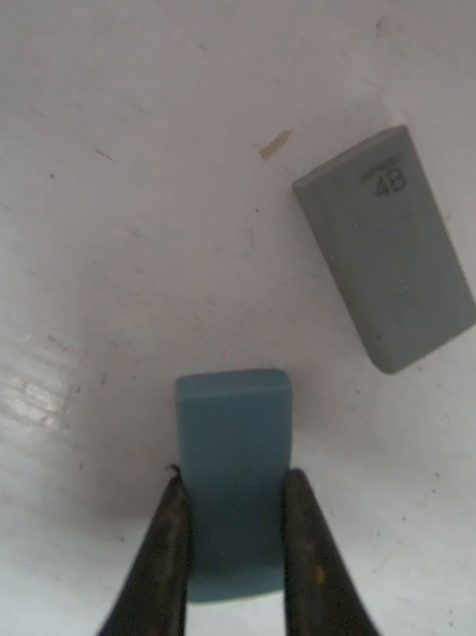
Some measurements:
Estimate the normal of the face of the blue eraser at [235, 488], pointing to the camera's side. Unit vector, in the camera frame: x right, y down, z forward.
x=0.12, y=0.21, z=-0.97
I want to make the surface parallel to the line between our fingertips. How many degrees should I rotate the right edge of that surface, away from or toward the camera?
Turn it toward the camera by 6°.
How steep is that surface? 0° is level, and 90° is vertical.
5°.
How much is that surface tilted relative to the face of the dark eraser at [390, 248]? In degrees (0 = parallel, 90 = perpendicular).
6°.
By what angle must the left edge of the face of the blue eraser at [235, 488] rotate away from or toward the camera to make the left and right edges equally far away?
Turn it away from the camera by 8°.
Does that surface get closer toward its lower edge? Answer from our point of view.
No.
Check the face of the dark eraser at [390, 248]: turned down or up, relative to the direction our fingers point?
Up.
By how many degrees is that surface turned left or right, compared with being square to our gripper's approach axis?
Right by 6°.
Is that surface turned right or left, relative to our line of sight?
Right.
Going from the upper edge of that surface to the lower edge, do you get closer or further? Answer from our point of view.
Further.
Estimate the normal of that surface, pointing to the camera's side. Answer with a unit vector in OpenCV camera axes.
x=0.12, y=0.31, z=-0.94
